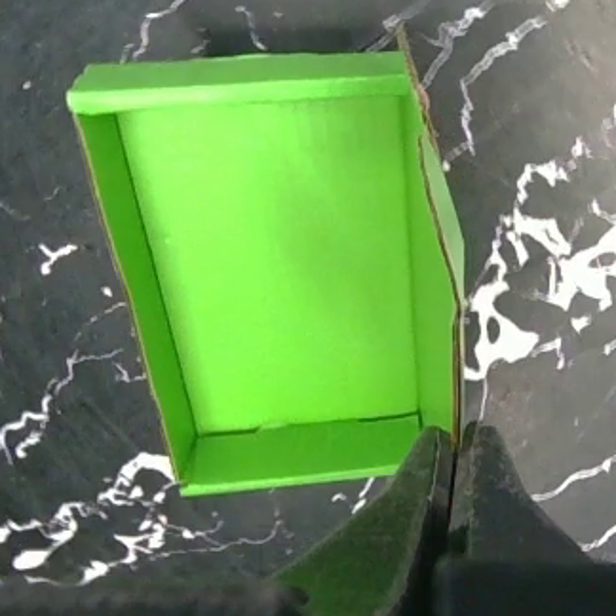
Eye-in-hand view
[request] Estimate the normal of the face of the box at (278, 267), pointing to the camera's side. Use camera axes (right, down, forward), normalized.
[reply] x=0.01, y=0.52, z=-0.85
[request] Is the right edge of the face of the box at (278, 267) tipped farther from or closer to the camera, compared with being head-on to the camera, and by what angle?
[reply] 2° closer to the camera
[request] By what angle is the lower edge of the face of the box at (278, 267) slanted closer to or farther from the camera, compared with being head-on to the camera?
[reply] 29° farther from the camera
